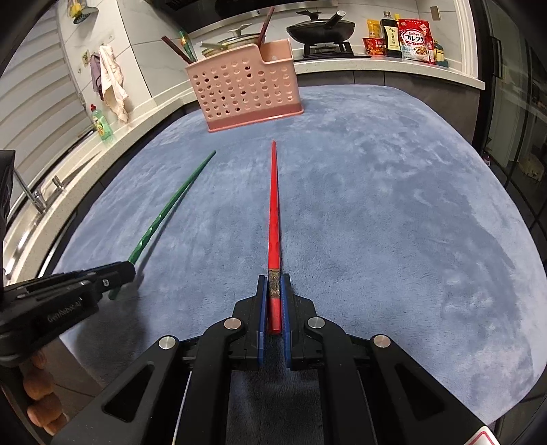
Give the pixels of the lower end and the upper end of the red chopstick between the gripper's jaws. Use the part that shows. [274, 334] and [274, 141]
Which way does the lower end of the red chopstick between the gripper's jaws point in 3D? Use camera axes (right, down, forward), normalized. x=0.00, y=0.70, z=-0.72
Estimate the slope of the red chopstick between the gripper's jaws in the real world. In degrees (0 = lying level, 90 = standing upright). 3 degrees.
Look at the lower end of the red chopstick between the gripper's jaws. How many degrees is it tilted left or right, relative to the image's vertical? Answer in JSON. {"direction": "none", "degrees": 0}
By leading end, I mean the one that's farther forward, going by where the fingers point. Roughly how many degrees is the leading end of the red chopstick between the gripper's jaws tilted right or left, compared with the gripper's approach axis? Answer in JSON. {"direction": "none", "degrees": 0}
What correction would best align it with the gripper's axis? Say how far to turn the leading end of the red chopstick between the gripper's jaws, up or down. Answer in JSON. {"turn": "down", "degrees": 31}
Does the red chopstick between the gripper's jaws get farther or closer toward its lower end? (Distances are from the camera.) Closer.
